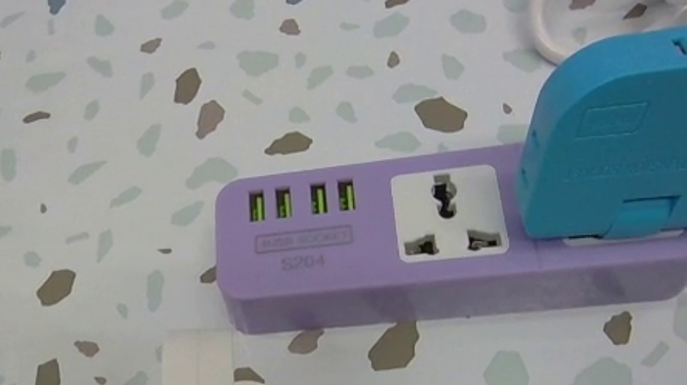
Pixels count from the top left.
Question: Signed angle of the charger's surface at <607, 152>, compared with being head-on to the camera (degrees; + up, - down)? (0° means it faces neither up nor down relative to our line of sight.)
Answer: -43

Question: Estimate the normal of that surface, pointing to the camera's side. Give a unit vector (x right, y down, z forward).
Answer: [0.06, 0.68, -0.73]

